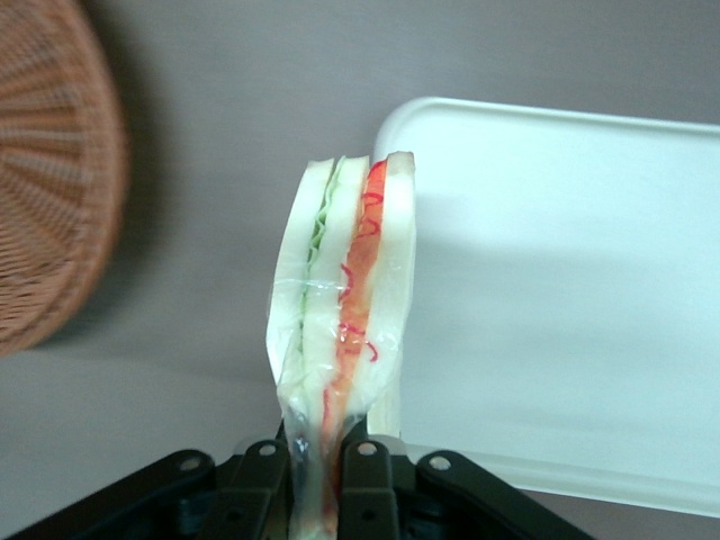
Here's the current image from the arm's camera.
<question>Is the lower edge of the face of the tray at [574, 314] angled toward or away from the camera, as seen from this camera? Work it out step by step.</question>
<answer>Normal (right, down, forward): (-0.11, 0.25, -0.96)
Result: Away</answer>
